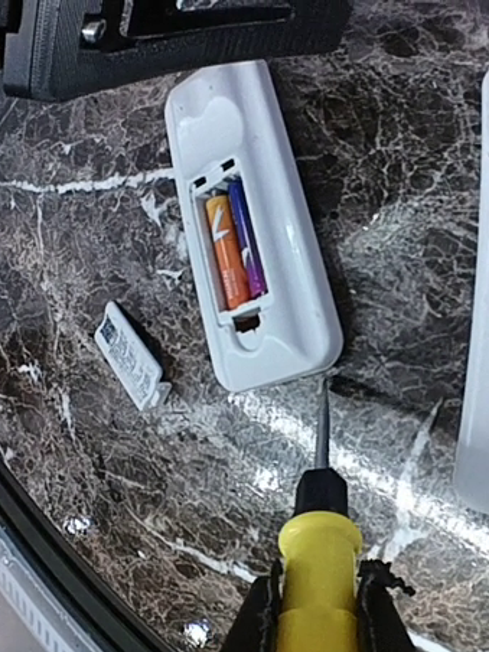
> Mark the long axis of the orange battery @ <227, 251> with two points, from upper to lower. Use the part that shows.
<215, 196> and <241, 307>
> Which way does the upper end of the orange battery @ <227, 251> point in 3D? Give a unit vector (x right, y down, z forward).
x=-0.24, y=-0.96, z=0.17
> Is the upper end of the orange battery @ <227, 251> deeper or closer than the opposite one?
deeper
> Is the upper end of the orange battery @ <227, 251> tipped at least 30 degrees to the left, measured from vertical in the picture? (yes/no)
no
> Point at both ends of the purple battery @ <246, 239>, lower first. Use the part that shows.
<260, 296> and <233, 181>
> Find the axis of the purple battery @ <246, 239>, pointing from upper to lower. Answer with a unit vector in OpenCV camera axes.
x=0.24, y=0.96, z=-0.12
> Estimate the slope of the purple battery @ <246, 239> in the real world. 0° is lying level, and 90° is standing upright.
4 degrees
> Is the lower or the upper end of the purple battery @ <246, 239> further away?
upper
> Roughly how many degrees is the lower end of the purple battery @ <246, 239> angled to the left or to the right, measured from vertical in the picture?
13 degrees right
